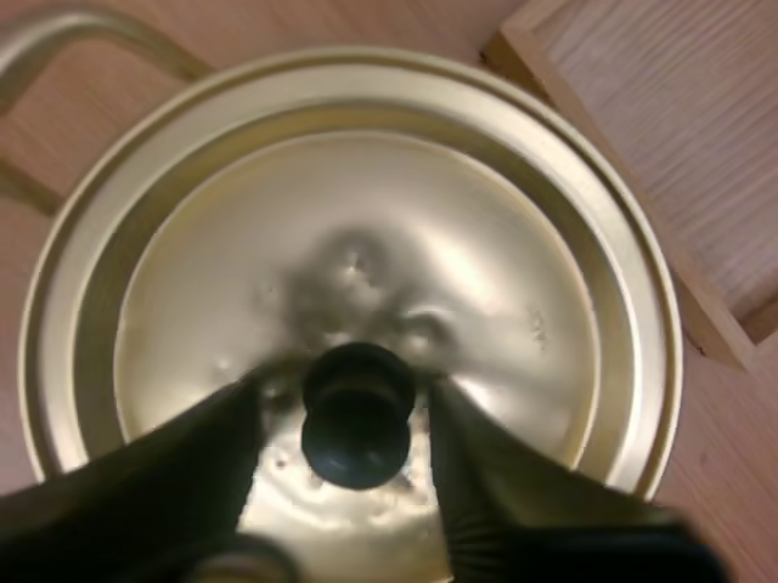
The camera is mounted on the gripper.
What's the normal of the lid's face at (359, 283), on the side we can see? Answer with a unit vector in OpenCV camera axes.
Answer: (0.01, 0.14, -0.99)
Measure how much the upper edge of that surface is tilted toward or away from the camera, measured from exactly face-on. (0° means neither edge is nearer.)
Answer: 7° toward
